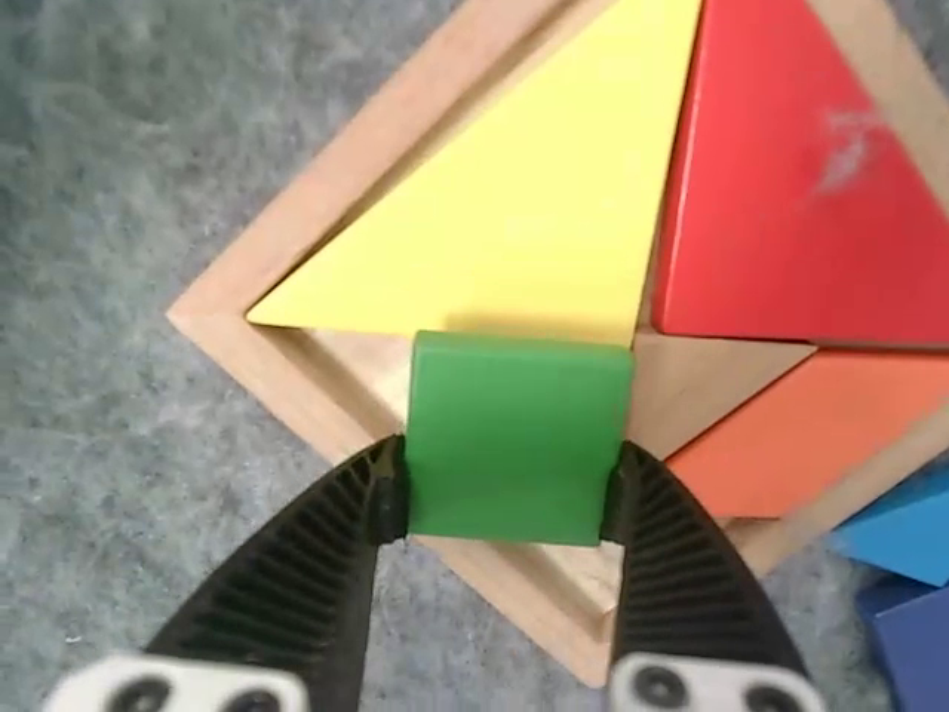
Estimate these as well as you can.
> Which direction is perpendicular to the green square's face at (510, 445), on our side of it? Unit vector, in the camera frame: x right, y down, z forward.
x=0.00, y=0.28, z=-0.96
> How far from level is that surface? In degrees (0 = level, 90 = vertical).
3 deg
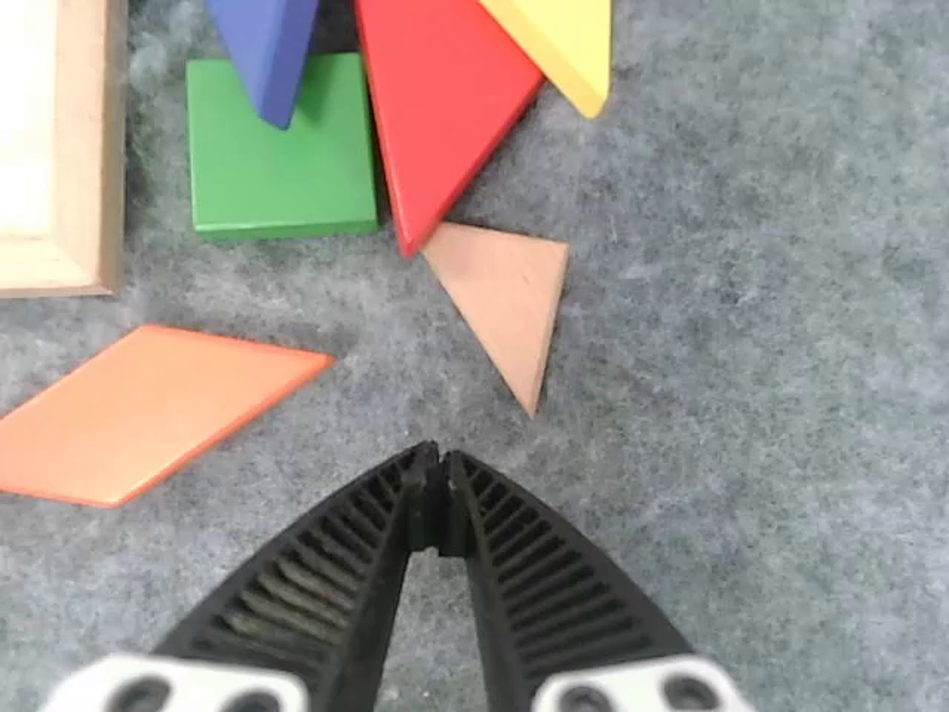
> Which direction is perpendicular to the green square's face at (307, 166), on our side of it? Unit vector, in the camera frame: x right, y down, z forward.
x=0.07, y=0.11, z=-0.99
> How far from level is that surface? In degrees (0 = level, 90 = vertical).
9 deg
